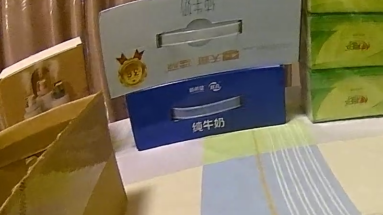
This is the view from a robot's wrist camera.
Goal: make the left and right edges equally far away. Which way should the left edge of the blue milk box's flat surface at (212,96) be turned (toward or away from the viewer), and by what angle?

turn it toward the viewer by 1 deg

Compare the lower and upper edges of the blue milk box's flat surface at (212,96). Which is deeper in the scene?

the lower edge

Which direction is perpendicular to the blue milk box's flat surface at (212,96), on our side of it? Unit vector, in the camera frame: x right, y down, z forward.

[-0.06, 0.25, -0.97]

